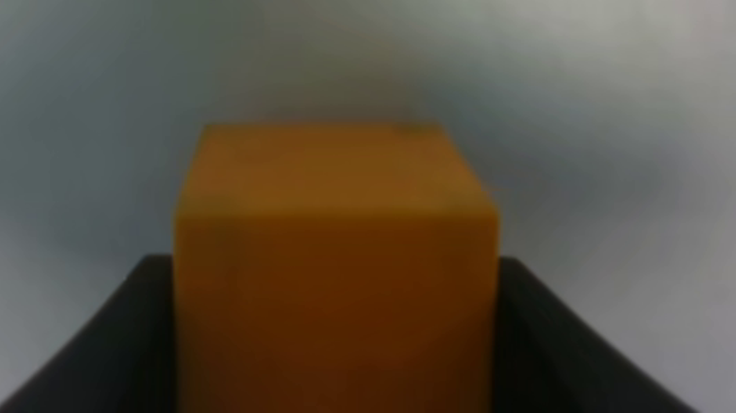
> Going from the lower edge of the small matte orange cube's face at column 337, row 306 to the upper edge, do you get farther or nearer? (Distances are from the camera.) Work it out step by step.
Normal (right, down, forward): x=0.11, y=0.30, z=-0.95
Result: nearer
